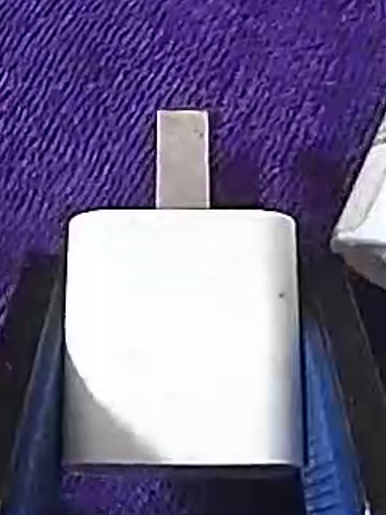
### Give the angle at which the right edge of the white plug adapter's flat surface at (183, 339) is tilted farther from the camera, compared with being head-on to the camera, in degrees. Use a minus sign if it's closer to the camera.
-3

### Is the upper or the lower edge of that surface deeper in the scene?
upper

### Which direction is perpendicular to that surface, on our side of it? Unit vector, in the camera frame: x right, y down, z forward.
x=-0.04, y=-0.22, z=-0.97

